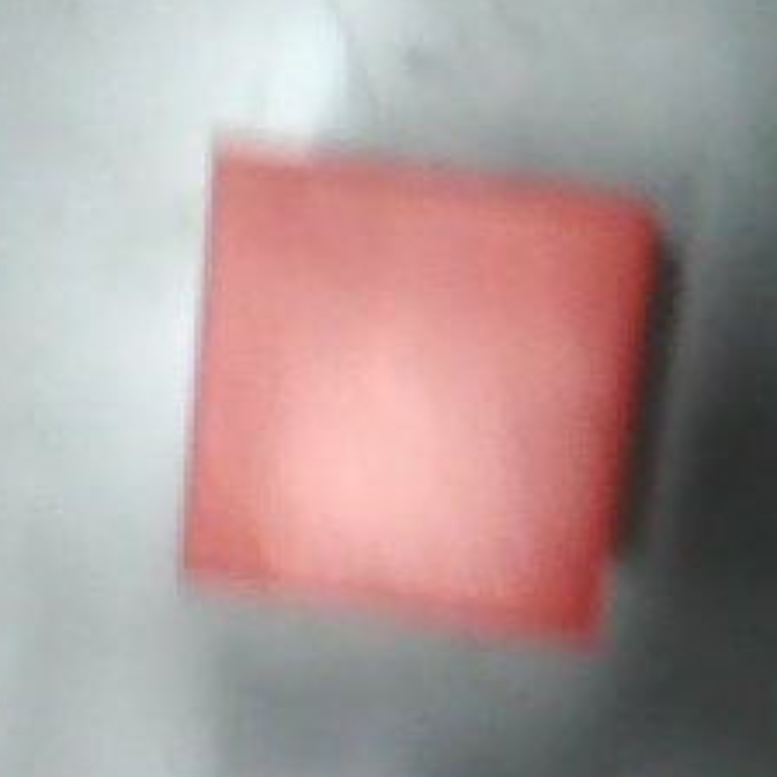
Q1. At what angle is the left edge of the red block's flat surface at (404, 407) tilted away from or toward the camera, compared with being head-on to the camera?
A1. Away by 11 deg.

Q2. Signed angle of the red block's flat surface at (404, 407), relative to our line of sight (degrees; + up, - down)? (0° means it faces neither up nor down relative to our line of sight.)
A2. -5

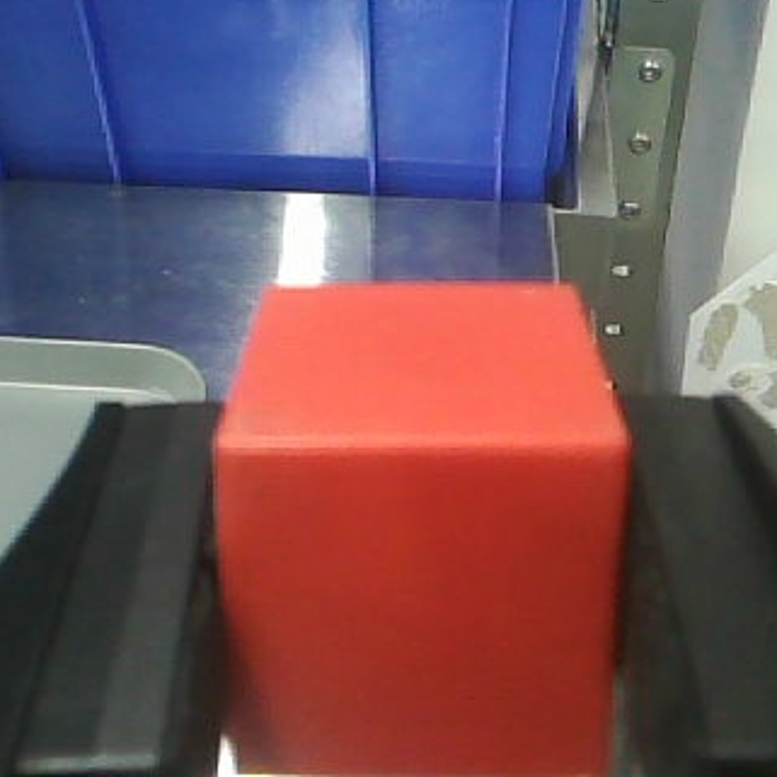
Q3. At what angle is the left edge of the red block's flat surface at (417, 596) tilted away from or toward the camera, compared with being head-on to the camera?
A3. Toward by 10 deg.

